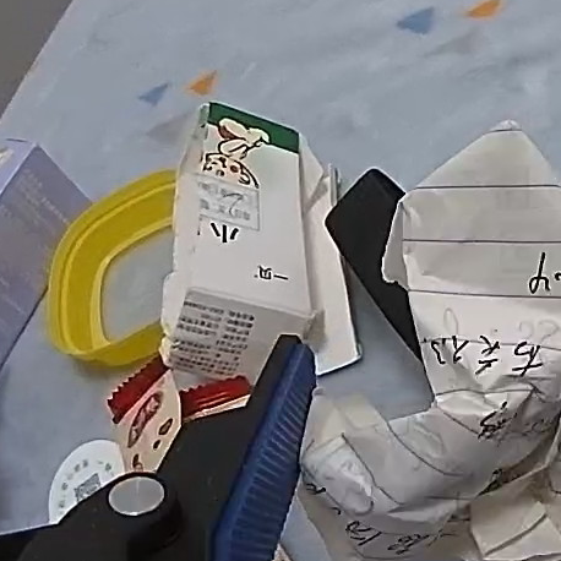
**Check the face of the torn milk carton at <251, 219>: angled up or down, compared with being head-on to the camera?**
up

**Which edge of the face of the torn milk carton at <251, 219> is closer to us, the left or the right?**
left

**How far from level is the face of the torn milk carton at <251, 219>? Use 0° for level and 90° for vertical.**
51°

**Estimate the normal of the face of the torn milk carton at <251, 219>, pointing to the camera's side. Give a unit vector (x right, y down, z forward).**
(0.39, -0.59, -0.71)

